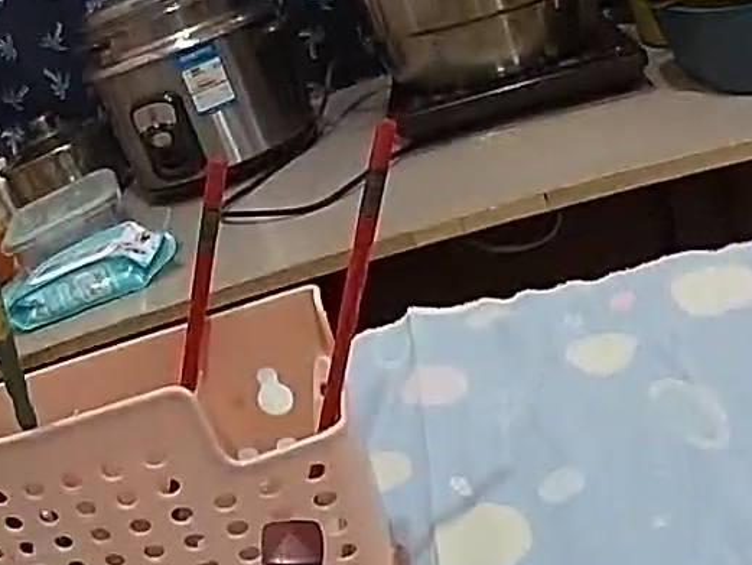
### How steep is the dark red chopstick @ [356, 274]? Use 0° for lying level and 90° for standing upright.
57 deg

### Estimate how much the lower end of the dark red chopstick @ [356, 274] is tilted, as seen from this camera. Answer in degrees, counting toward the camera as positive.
-8

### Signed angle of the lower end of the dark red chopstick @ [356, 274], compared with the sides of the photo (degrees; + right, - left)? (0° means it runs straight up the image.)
-11

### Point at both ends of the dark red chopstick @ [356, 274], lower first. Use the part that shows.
[325, 431] and [386, 118]

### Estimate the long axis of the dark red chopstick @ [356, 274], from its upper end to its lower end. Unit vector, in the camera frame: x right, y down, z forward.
(-0.20, 0.97, 0.14)

